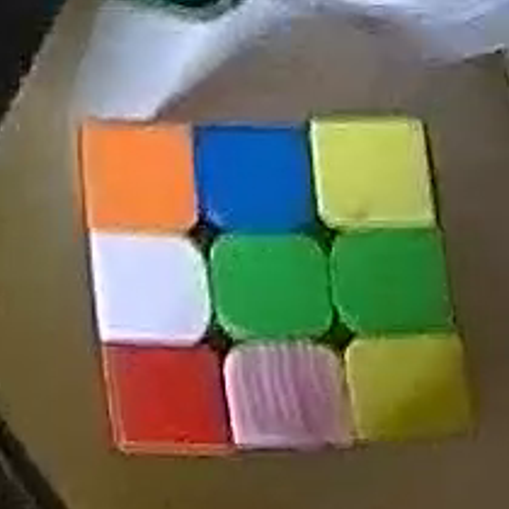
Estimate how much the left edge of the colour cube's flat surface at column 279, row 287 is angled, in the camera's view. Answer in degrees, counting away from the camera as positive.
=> 0
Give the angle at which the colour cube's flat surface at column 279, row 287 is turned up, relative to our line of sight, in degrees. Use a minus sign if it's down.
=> -1
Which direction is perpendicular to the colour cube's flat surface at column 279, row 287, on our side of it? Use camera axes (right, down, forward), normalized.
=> x=-0.02, y=0.00, z=-1.00
